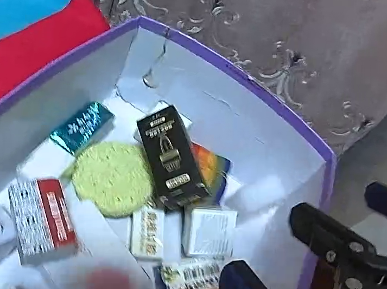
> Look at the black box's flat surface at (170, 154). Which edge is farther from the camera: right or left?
the left edge
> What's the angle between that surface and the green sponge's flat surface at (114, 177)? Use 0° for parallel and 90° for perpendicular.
36 deg
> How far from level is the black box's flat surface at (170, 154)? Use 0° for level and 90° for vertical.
45 deg
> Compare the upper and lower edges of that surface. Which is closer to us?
the lower edge
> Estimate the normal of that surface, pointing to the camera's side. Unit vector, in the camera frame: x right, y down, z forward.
x=-0.24, y=-0.24, z=-0.94
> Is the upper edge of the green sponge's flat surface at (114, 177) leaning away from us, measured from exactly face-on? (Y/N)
Y
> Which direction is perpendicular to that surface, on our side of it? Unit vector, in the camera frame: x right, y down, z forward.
x=0.24, y=-0.58, z=-0.78
